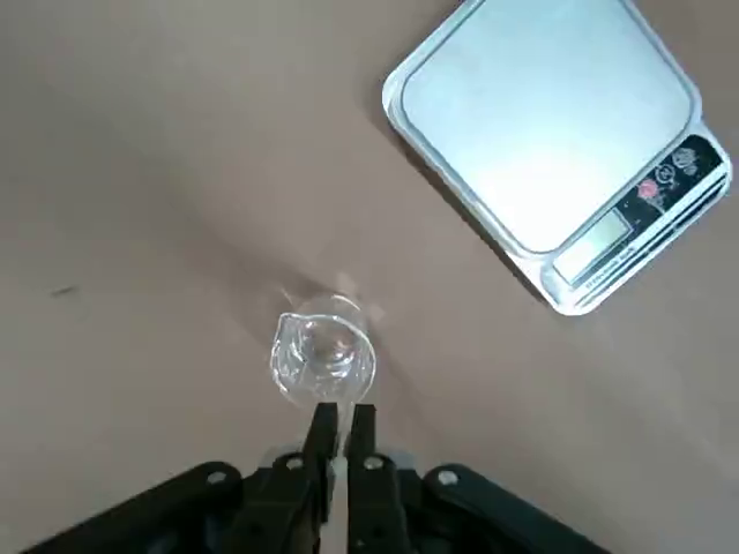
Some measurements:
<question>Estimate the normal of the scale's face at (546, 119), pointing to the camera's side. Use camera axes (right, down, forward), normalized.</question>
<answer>(0.02, 0.16, -0.99)</answer>
